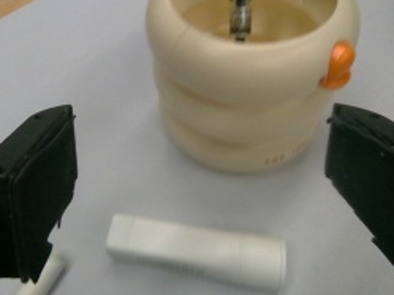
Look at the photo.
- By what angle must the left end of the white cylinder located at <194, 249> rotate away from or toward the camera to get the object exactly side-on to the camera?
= Turn it toward the camera by 3°
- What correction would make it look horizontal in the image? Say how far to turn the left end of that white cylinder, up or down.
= Turn it down by 12°
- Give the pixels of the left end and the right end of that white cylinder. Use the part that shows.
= <109, 230> and <286, 269>
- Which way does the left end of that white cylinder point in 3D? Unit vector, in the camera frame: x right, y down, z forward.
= x=-0.98, y=-0.15, z=0.09
